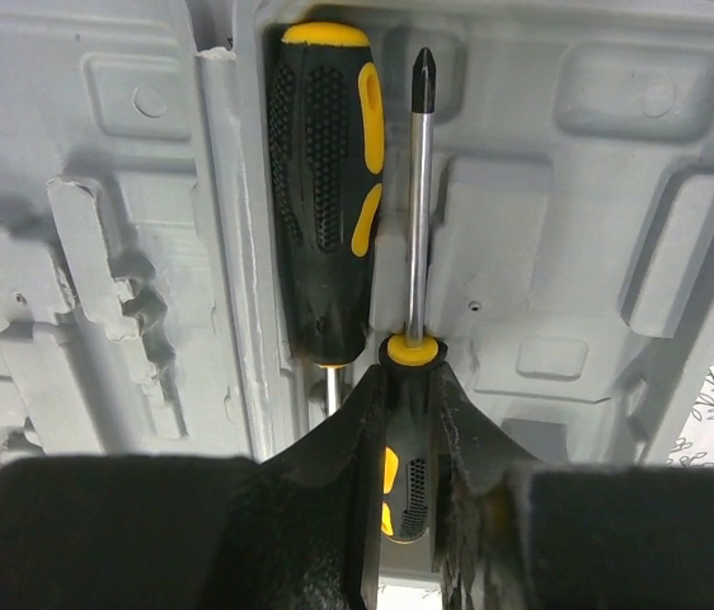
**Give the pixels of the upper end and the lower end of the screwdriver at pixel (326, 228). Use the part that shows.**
(321, 22) and (330, 413)

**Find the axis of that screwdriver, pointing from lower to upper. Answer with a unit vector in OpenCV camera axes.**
x=0.01, y=-0.85, z=-0.53

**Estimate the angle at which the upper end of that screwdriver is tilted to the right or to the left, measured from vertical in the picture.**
1 degree left

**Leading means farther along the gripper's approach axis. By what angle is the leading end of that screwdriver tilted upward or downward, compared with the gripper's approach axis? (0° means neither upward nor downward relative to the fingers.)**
72 degrees up

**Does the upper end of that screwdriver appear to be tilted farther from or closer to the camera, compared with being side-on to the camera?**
closer

